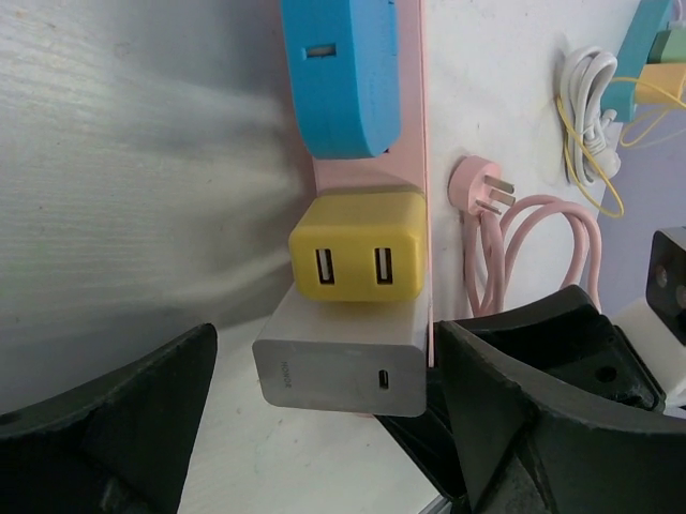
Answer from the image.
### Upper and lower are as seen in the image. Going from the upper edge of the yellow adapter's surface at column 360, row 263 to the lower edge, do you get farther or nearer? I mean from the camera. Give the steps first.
Normal (right, down, forward): (-0.20, 0.38, -0.90)
Result: Farther.

